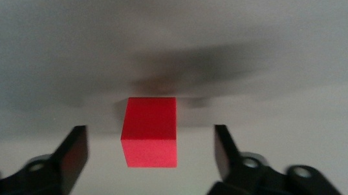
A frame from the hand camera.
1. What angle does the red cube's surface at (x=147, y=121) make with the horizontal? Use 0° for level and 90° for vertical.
89°
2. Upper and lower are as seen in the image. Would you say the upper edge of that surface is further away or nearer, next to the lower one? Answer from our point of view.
further away
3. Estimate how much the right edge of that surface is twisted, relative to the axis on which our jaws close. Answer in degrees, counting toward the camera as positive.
0
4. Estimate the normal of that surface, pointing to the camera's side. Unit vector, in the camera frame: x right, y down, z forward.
(0.00, -0.64, -0.77)
